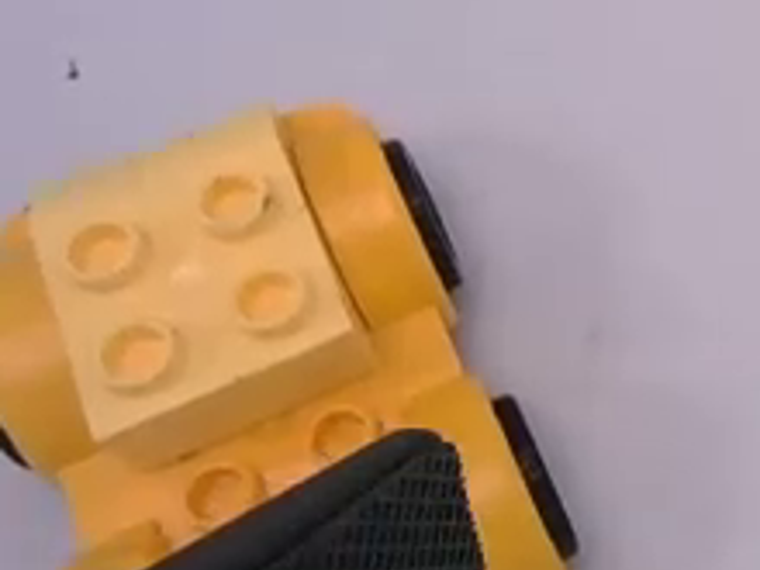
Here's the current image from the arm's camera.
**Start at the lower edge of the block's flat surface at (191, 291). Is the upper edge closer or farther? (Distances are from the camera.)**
farther

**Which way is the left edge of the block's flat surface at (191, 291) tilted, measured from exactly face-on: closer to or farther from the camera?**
farther

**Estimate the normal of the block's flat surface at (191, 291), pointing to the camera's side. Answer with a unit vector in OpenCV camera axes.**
(-0.17, -0.32, -0.93)

